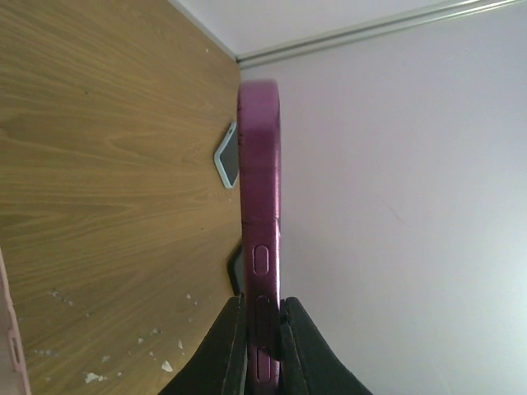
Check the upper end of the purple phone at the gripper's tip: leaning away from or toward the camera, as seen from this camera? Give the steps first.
Ends: upper column 258, row 80; lower column 264, row 394
Axis, lower to upper (right, down, forward): (-0.02, -0.99, -0.14)
Result: Toward
